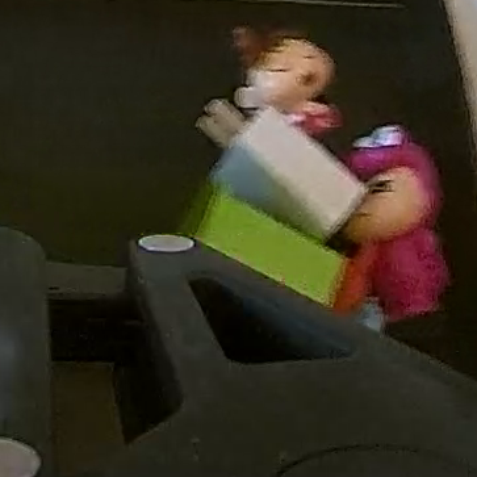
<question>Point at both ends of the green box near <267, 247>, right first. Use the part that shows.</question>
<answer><341, 285> and <193, 208></answer>
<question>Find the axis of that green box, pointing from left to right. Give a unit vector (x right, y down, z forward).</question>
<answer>(0.86, 0.45, 0.25)</answer>
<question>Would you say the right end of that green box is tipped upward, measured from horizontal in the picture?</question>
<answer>No</answer>
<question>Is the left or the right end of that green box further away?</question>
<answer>The right end</answer>
